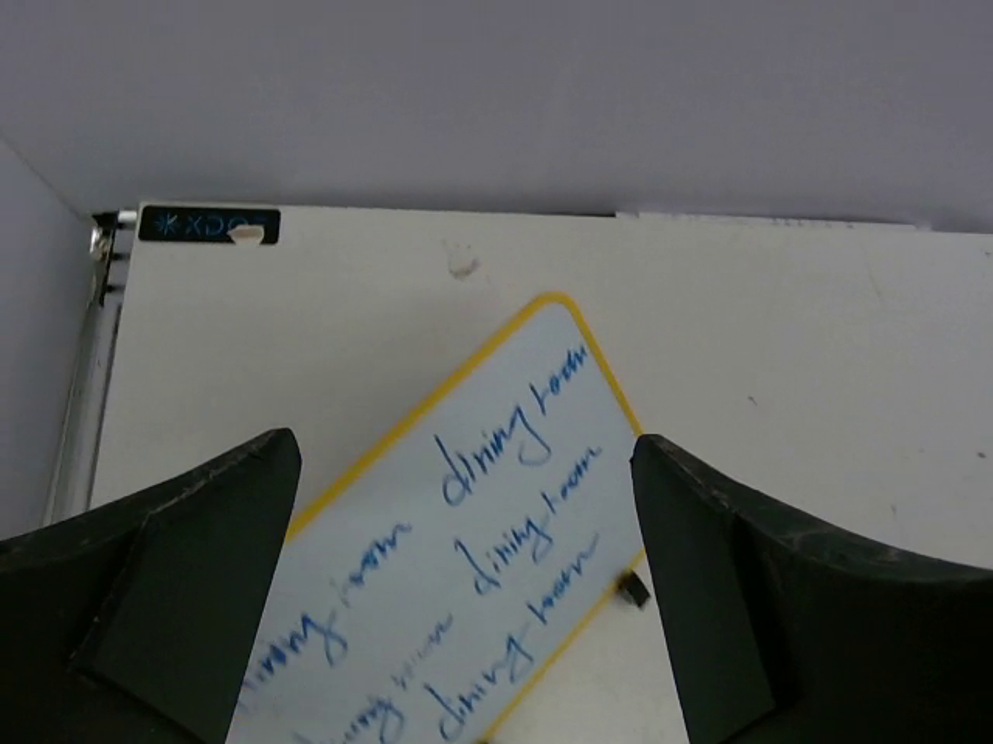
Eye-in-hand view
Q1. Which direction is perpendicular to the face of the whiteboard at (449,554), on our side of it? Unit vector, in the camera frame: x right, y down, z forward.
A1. [0.54, 0.19, -0.82]

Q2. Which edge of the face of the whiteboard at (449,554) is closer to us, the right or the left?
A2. Left

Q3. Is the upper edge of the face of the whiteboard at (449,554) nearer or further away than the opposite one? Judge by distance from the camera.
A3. Nearer

